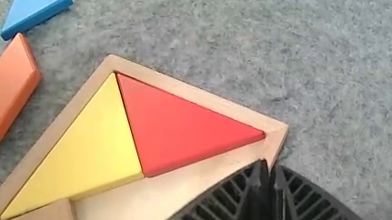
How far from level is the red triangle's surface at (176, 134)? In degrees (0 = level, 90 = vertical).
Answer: 0 deg
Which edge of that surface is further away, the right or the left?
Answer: left
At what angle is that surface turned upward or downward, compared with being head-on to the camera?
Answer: 26 deg up
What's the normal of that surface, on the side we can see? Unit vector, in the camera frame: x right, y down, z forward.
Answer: (-0.11, -0.49, -0.87)
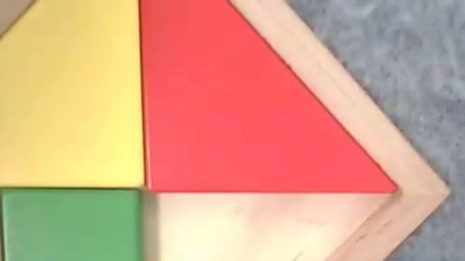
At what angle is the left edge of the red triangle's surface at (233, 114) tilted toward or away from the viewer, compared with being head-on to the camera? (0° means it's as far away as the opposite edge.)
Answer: 3 deg toward
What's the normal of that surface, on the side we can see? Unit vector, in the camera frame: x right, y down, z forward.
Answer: (0.05, -0.12, -0.99)
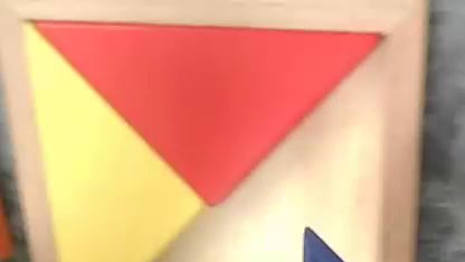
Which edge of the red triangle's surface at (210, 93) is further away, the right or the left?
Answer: left
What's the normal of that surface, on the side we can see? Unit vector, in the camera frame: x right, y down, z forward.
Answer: (-0.36, 0.02, -0.93)
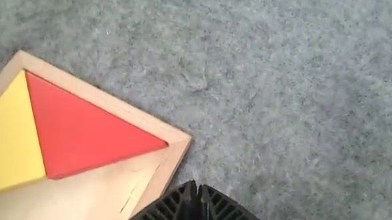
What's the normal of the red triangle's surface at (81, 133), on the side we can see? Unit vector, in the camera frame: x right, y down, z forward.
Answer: (0.01, -0.36, -0.93)
